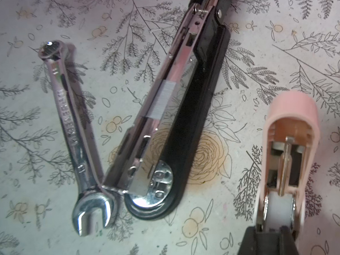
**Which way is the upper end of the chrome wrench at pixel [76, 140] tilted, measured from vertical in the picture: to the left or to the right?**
left

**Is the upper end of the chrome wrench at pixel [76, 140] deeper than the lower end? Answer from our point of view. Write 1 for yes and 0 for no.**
1

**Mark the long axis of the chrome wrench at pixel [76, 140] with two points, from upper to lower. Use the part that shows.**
[47, 39] and [101, 229]

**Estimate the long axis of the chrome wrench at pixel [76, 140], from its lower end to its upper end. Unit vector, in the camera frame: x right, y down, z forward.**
[-0.34, -0.79, 0.51]

